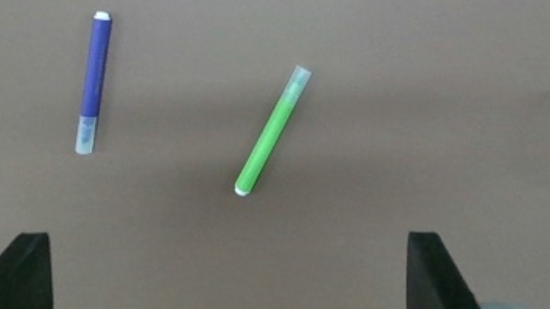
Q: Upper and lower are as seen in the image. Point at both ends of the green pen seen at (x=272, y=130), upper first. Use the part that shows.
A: (x=304, y=68) and (x=239, y=195)
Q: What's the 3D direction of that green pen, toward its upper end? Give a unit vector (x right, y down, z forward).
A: (0.45, -0.86, -0.25)
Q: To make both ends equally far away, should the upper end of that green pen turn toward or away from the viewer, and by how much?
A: Turn it 13 degrees away from the viewer
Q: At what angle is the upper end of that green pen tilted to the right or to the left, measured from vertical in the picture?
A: 27 degrees right
